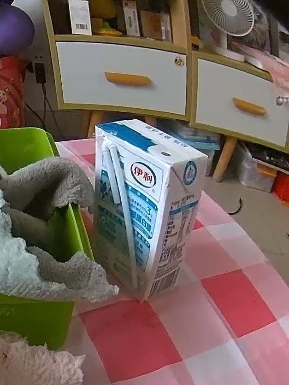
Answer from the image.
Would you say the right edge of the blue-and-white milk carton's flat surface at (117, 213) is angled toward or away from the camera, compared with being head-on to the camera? toward the camera
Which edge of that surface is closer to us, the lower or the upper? the upper edge
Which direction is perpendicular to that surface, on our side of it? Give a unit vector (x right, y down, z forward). [-0.67, 0.25, -0.70]
